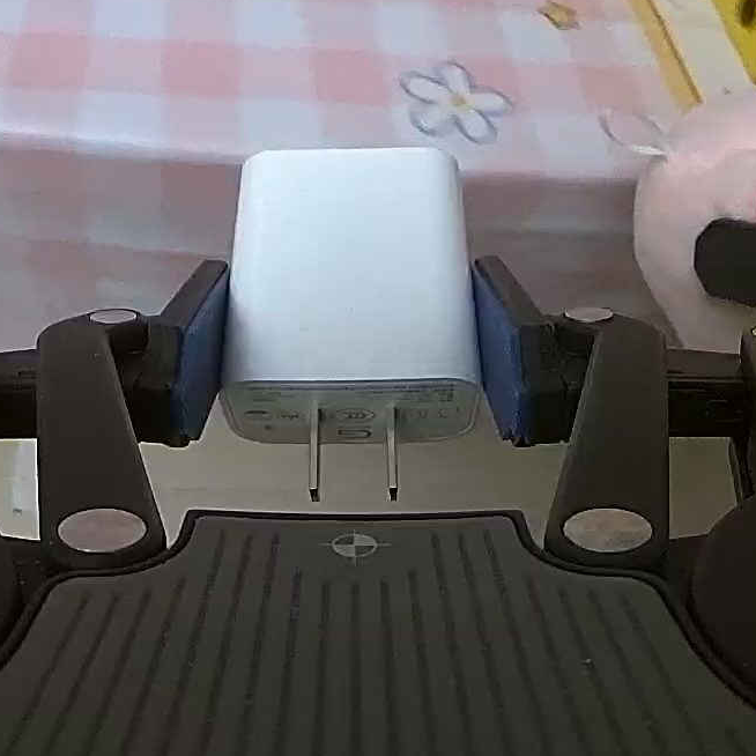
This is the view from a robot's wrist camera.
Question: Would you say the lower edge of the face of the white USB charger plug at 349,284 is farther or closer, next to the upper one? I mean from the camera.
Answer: closer

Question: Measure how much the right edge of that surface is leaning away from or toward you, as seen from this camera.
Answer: toward by 4°

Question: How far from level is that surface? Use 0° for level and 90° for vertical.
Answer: 15°

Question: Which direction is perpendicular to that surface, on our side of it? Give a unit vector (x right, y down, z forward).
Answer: (-0.03, -0.46, -0.89)

